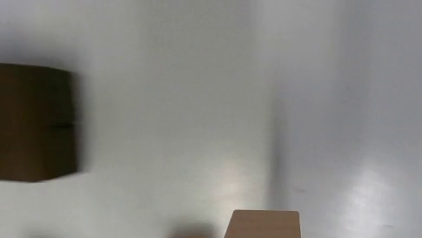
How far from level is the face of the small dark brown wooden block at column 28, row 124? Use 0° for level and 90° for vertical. 2°
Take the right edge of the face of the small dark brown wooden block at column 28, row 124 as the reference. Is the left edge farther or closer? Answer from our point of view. farther
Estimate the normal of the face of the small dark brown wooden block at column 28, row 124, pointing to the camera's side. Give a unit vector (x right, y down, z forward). [-0.21, 0.01, -0.98]
